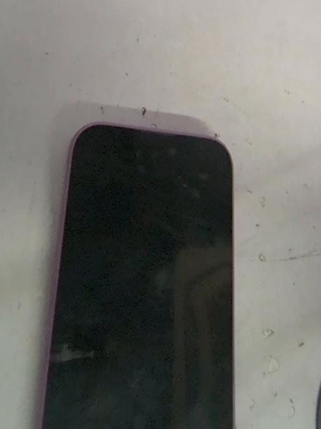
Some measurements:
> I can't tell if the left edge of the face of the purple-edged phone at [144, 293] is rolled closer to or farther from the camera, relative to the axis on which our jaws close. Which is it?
Closer
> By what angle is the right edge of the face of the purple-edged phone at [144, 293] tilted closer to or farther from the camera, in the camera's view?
Farther by 18 degrees
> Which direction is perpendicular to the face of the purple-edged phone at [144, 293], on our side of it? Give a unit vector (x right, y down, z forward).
[0.34, 0.03, -0.94]
